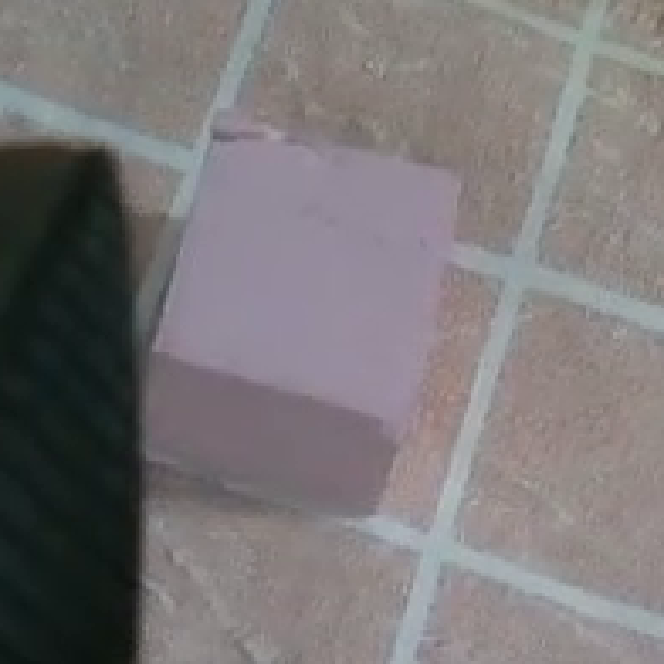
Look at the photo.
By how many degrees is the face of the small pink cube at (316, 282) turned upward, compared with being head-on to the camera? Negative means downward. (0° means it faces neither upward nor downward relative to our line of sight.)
24
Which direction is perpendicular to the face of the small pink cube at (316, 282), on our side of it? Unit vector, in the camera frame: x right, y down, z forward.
[0.13, -0.39, -0.91]
